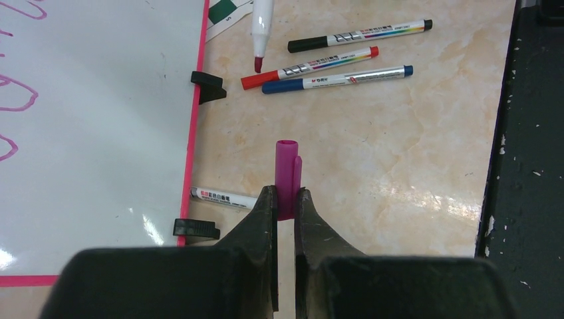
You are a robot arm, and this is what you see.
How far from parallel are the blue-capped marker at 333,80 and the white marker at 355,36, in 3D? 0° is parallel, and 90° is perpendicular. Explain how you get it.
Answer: Ends: right 412,70; left 261,89
Axis, left to right (right, down, forward): [0.97, -0.06, -0.25]
Other ends: right 432,24; left 287,47
Other axis, left to right: [0.96, -0.06, -0.27]
Result: 1 deg.
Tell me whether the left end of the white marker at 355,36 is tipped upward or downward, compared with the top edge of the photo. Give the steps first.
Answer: Ends: left 287,47; right 432,24
Result: Downward.
